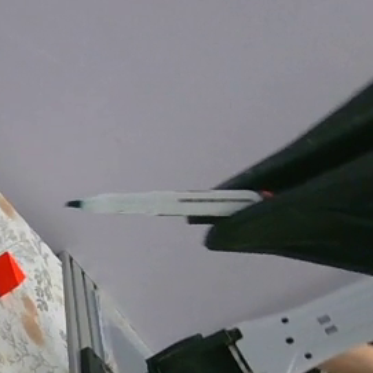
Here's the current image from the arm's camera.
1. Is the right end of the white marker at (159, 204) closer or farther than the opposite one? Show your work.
Ends: right (264, 203); left (66, 204)
Axis, left to right (right, down, forward): [0.86, 0.04, 0.50]
Result: Farther.
